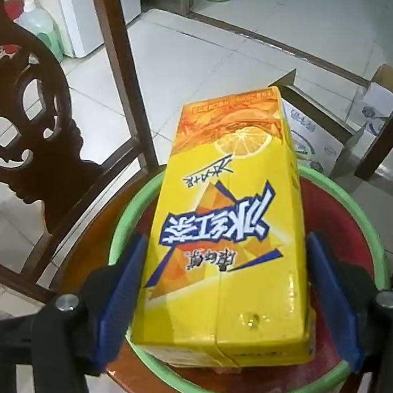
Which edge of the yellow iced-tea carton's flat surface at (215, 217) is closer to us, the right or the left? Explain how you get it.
Normal (right, down, forward): x=-0.34, y=-0.62, z=-0.71
Result: right
